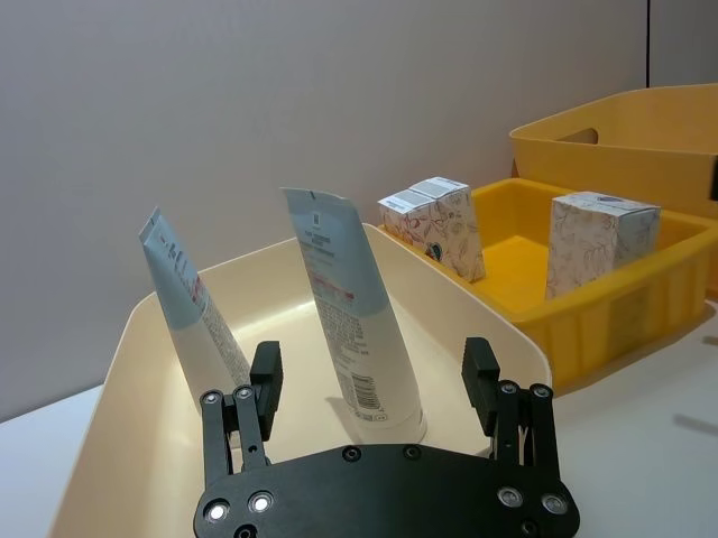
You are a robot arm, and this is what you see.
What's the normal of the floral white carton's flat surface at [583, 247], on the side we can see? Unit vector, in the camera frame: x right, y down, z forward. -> [-0.94, 0.26, -0.21]
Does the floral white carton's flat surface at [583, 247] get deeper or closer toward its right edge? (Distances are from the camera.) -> Closer
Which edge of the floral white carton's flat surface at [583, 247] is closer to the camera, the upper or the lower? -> Upper
